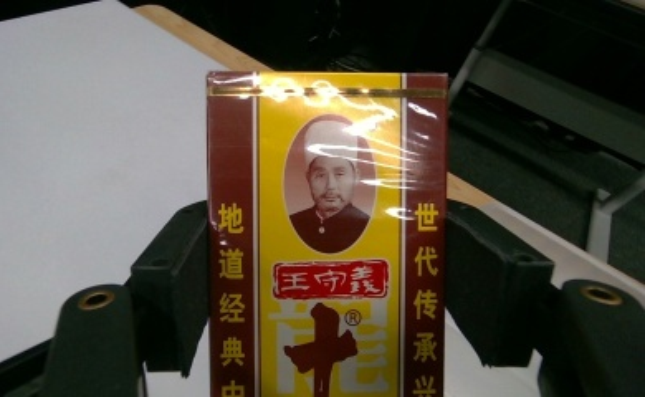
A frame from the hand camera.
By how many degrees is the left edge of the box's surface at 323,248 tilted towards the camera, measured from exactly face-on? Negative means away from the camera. 6
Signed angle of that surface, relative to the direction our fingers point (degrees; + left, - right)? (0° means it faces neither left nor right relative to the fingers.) -1
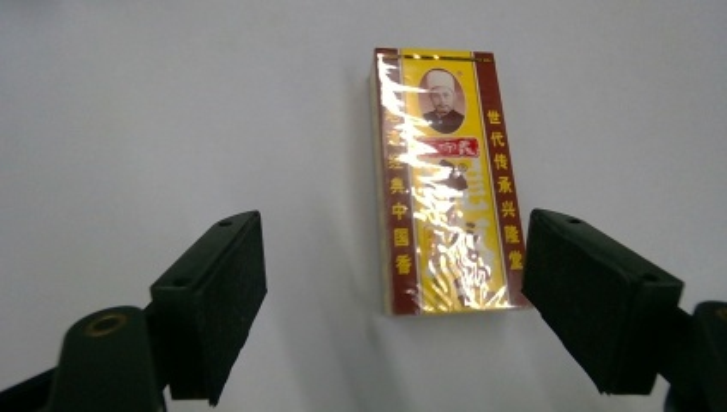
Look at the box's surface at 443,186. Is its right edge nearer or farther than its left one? Farther.
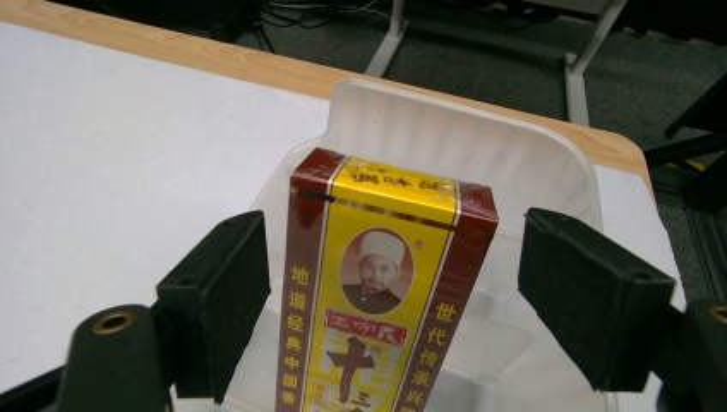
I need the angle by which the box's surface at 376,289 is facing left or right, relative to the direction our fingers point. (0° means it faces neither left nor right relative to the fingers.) 11 deg left.
